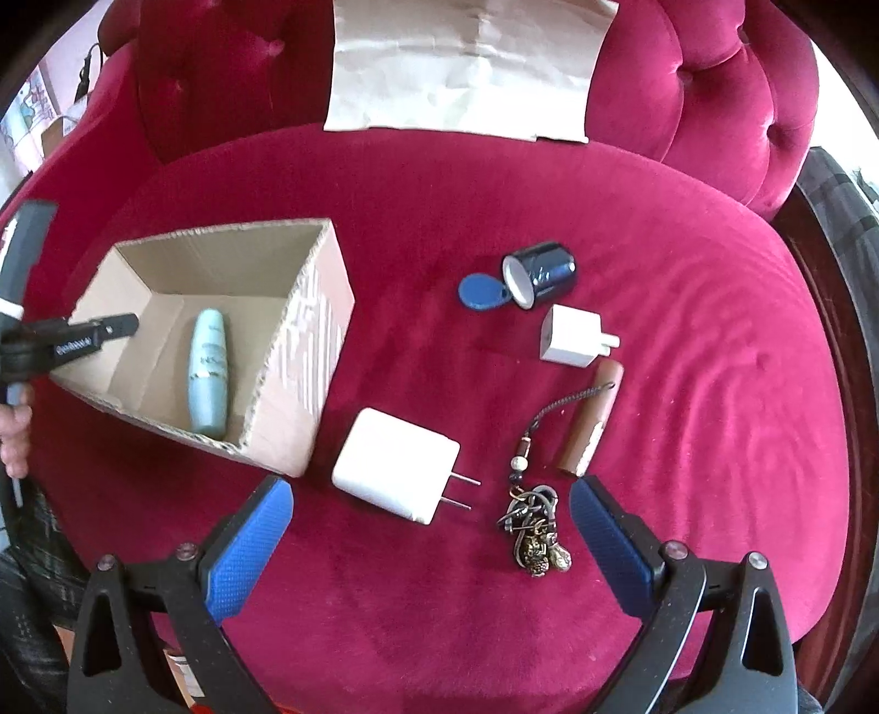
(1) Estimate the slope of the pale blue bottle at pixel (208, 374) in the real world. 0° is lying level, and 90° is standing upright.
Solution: 0 degrees
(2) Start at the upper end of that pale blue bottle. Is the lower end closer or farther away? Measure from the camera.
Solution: closer
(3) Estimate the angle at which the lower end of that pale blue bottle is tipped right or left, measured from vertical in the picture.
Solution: 0 degrees
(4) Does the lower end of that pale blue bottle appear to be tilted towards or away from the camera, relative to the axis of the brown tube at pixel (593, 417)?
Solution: towards
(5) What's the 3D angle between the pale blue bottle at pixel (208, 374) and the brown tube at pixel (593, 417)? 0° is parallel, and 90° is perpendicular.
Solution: 47 degrees
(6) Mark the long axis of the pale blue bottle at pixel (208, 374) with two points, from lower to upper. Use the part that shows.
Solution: (211, 440) and (211, 308)
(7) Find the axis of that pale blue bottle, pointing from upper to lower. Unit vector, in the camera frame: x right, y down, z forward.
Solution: (0.28, 0.87, -0.40)
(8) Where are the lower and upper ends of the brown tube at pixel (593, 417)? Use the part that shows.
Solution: (568, 474) and (615, 359)
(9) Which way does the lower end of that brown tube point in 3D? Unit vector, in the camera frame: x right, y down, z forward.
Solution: (-0.51, 0.80, -0.33)
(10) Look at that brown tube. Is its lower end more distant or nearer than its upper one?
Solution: nearer
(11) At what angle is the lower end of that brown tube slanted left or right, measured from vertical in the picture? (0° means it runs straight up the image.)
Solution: left by 22 degrees
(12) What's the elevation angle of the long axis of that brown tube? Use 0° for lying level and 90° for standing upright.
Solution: 2 degrees
